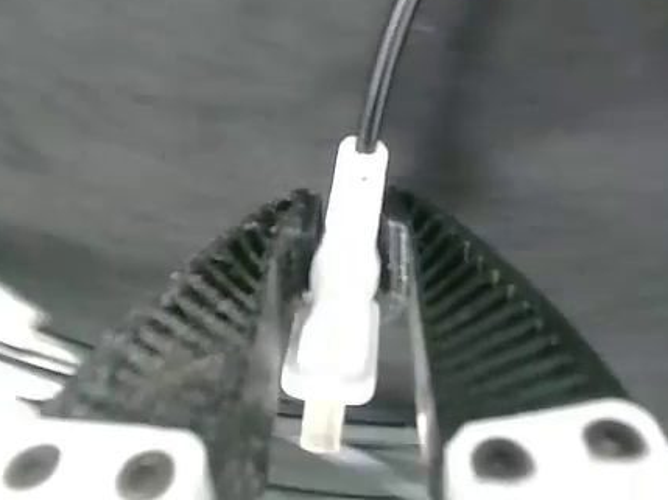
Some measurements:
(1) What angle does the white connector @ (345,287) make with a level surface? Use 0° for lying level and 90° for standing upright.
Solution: 49°
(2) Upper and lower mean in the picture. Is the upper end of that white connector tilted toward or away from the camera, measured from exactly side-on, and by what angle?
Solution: 4° away
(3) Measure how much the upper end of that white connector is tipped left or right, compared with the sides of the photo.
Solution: 8° right
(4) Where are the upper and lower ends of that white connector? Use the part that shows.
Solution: (366,139) and (322,452)
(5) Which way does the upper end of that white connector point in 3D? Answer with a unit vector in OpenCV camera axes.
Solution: [0.14, -0.98, 0.11]
